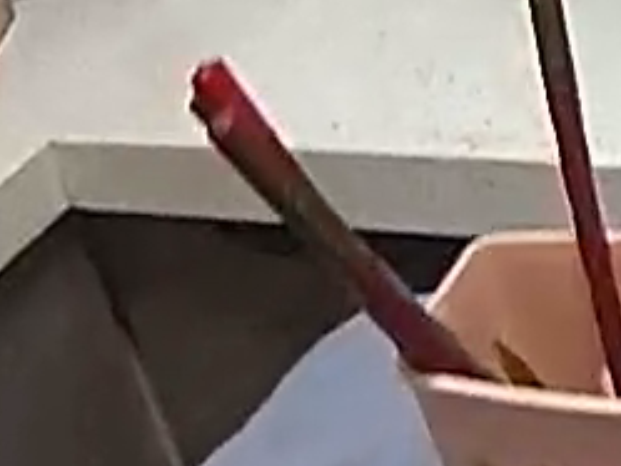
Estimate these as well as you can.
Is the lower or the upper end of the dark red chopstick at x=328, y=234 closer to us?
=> Upper
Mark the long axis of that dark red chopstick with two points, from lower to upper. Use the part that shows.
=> x=470, y=391 and x=192, y=73
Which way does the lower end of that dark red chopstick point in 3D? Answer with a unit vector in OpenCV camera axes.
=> (0.62, 0.67, 0.41)
